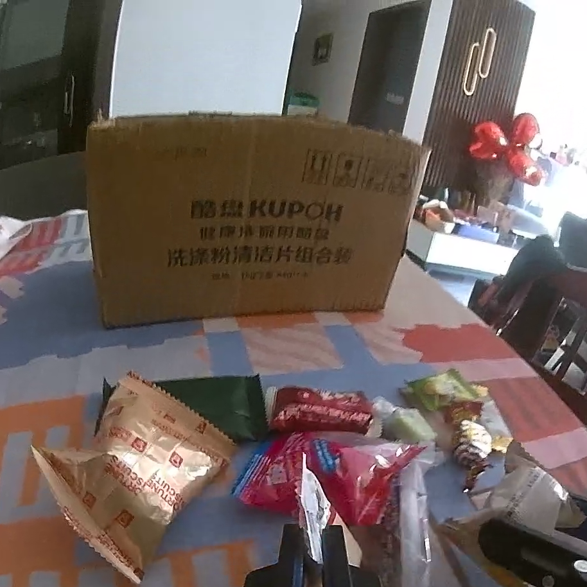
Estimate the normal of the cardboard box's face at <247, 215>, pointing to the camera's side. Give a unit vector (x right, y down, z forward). [0.27, 0.49, -0.83]
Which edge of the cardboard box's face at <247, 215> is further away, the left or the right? Right.
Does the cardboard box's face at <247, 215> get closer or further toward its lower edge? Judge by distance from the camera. Further.
